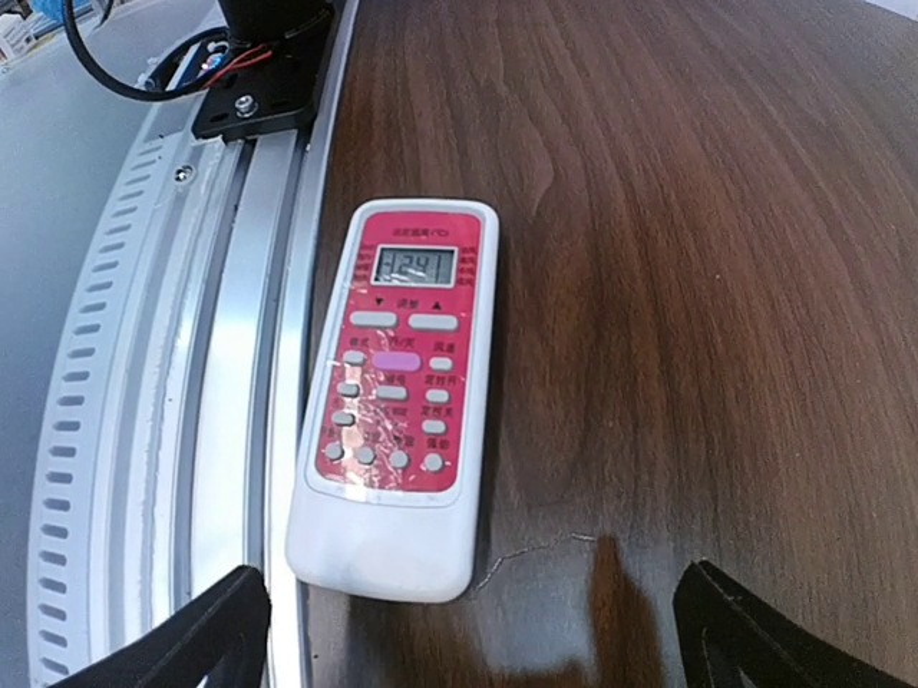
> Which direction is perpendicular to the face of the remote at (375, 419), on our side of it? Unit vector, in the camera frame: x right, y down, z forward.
[-0.07, -0.40, -0.91]
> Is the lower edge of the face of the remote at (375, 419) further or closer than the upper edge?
closer
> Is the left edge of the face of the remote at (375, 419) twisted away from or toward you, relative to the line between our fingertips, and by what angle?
2 deg away
